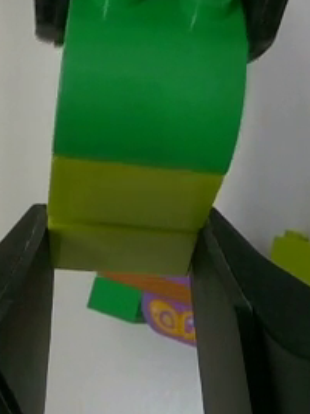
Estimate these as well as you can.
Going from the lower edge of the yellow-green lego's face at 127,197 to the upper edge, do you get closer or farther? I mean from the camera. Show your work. Normal (right, down, forward): (-0.02, 0.80, -0.59)
Result: Closer
